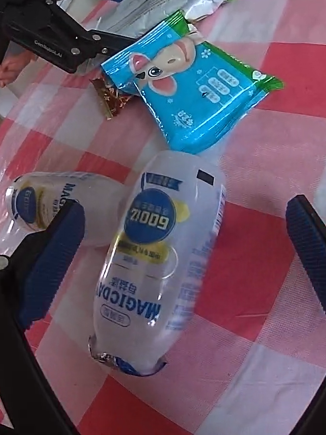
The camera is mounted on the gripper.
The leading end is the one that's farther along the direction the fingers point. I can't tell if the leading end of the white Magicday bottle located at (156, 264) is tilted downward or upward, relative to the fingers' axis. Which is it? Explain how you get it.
Ends: upper (191, 154); lower (120, 371)
Axis, lower to upper (right, down, forward): [0.31, -0.94, 0.14]
Fingers: [0.07, -0.55, 0.83]
Result: Upward

